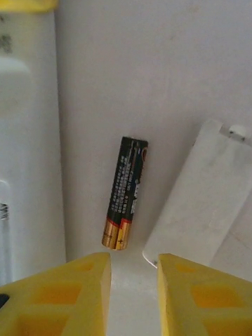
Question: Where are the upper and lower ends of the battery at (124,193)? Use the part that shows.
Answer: (134,138) and (114,249)

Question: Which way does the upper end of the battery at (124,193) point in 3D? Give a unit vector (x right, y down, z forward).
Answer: (0.18, -0.97, -0.14)

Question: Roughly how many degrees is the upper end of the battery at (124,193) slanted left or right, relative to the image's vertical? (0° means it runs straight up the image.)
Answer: Right by 11 degrees.

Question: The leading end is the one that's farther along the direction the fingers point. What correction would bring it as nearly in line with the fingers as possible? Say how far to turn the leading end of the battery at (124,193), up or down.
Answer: Turn it down by 71 degrees.

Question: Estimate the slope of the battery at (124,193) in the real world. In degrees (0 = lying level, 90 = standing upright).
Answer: 0 degrees.

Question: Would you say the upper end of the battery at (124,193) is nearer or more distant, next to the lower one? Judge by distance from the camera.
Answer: Nearer.

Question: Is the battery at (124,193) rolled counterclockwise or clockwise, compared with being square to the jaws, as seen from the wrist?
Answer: Clockwise.

